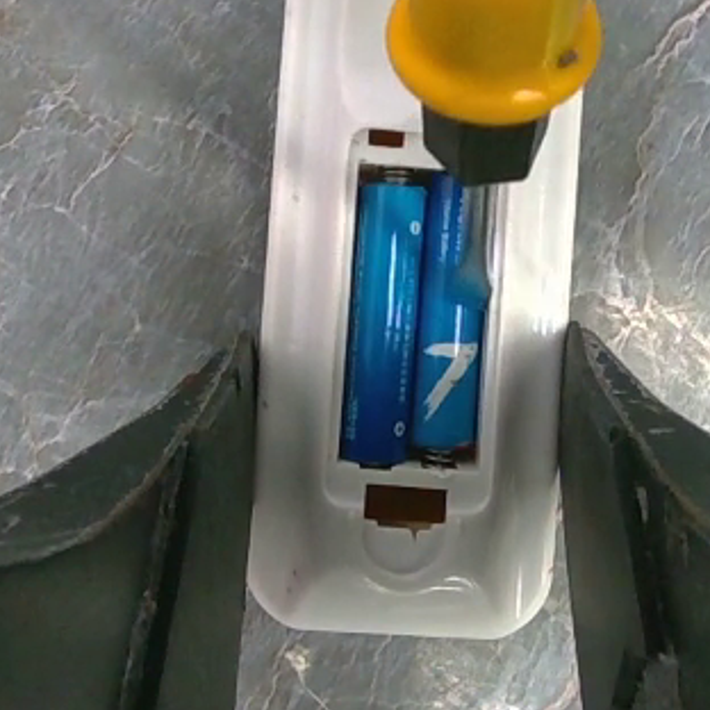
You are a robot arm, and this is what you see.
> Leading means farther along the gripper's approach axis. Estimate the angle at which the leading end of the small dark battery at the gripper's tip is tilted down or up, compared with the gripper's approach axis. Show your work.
Ends: upper 396,172; lower 372,465
Axis, lower to upper (right, down, forward): [0.08, -0.99, -0.12]
Fingers: [0.04, -0.84, 0.55]
Result: Up by 40 deg
